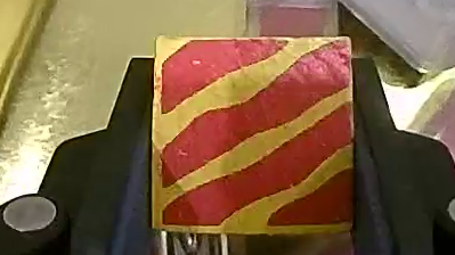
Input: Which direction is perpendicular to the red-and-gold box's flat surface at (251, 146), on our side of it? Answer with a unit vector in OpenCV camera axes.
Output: x=-0.06, y=-0.01, z=-1.00
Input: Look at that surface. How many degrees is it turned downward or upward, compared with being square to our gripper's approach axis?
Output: Upward by 34 degrees.
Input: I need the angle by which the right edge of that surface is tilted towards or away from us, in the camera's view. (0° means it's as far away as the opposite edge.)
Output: Towards us by 1 degree.
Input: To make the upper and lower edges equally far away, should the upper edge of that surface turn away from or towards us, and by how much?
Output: Turn it away from us by 1 degree.
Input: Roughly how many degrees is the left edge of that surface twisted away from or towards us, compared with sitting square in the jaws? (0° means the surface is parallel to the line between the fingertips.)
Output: Away from us by 2 degrees.
